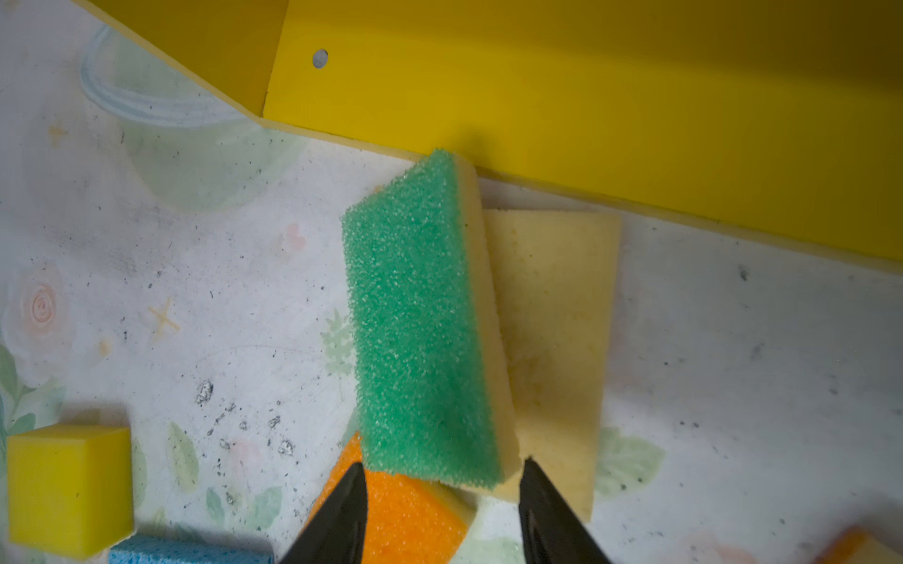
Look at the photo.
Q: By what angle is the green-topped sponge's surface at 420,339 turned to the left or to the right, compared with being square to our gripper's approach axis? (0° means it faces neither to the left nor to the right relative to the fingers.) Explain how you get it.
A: Normal (right, down, forward): [-0.54, -0.09, -0.84]
Fingers: [-0.04, -0.41, 0.91]
Result: to the left by 39°
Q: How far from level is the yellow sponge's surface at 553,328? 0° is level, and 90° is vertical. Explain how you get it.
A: Normal (right, down, forward): [-0.17, -0.07, -0.98]
Up: [-0.25, -0.06, -0.97]
Result: 5°
